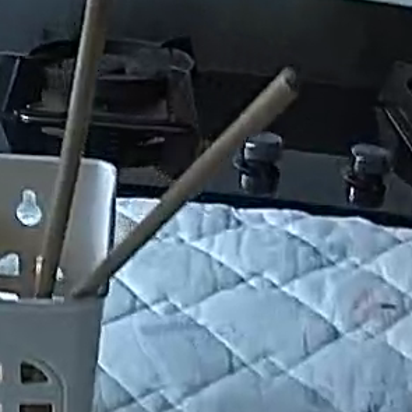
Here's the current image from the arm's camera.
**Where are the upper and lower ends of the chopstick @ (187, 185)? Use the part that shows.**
(296, 72) and (76, 298)

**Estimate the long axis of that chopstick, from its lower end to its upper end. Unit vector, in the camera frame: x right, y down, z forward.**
(0.64, -0.62, -0.46)

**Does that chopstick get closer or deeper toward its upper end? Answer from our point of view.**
closer

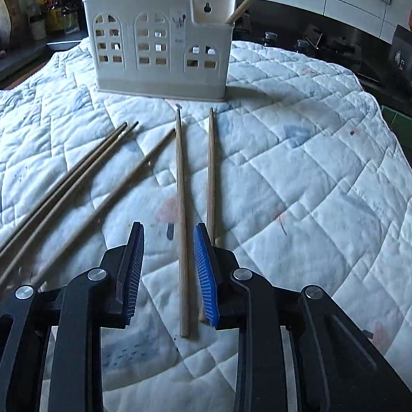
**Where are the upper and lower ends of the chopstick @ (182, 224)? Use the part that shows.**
(177, 108) and (185, 337)

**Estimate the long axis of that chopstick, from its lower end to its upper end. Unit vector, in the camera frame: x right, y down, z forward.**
(-0.09, -0.82, 0.56)

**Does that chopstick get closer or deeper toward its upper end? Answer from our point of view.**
deeper

